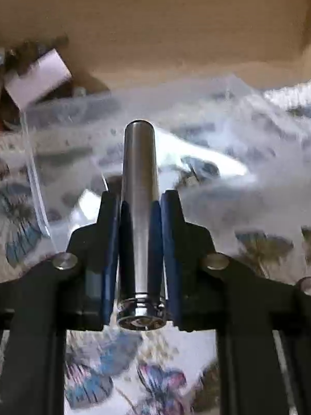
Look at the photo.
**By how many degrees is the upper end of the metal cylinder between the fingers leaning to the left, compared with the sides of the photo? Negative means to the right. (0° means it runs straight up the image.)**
0

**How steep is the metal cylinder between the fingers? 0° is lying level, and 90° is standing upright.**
13°

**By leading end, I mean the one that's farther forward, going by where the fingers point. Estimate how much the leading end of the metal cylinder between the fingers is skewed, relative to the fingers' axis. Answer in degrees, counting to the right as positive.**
1

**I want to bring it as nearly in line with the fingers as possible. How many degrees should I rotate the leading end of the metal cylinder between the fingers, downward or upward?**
Turn it down by 31°

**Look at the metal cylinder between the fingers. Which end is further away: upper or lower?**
Upper

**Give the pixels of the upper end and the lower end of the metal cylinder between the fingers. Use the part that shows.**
<141, 120> and <139, 329>

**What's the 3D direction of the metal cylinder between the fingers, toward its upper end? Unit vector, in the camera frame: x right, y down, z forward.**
[-0.02, -0.88, 0.47]

